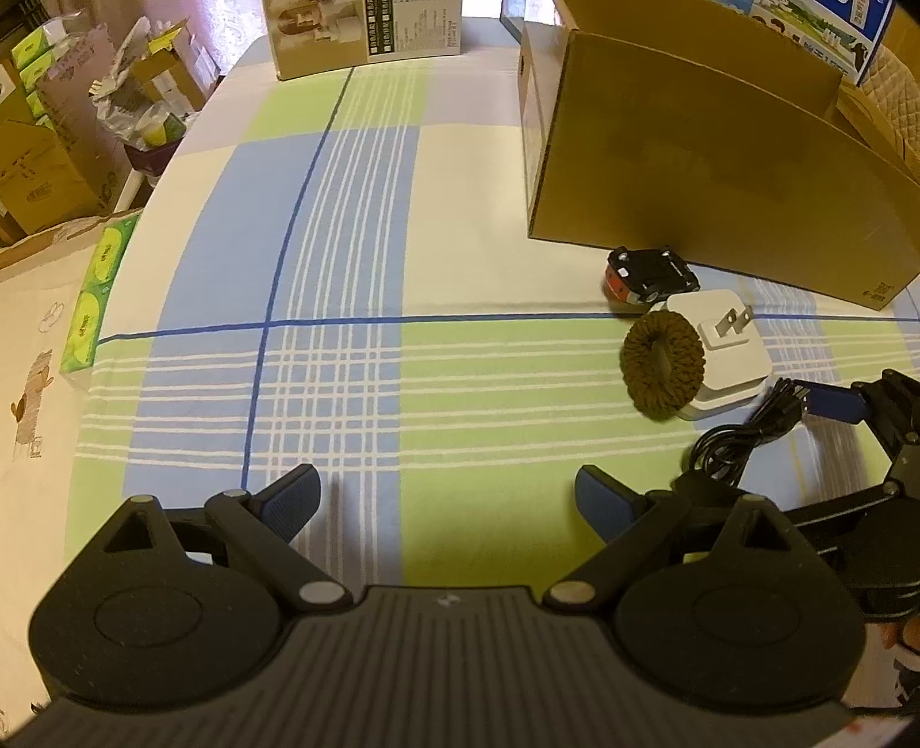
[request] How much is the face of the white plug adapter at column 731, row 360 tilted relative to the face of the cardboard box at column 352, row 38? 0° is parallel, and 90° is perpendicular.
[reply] 88°.
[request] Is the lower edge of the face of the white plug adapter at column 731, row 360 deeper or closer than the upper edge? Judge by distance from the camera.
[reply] Closer.
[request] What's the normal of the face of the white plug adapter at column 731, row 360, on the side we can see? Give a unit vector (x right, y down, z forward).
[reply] [0.03, -0.43, -0.90]
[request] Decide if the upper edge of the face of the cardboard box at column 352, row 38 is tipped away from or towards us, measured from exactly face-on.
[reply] Towards us.
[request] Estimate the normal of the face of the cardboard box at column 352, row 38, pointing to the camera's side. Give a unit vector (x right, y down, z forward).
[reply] [0.27, 0.89, -0.37]
